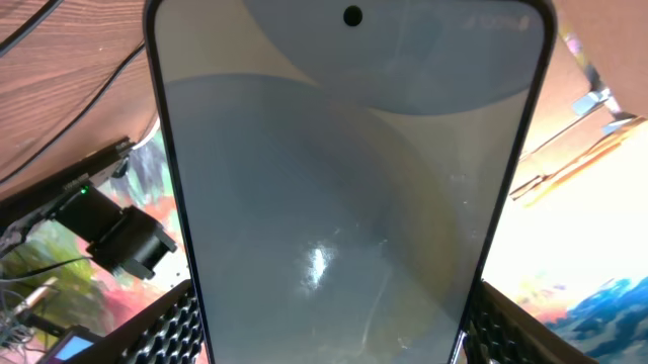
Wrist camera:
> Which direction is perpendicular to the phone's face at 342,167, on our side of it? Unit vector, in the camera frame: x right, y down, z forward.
x=-0.02, y=0.42, z=-0.91
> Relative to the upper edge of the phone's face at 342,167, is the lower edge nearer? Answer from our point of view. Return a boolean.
False
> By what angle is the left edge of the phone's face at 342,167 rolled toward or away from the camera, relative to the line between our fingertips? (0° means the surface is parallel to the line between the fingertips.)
Away from the camera by 1°
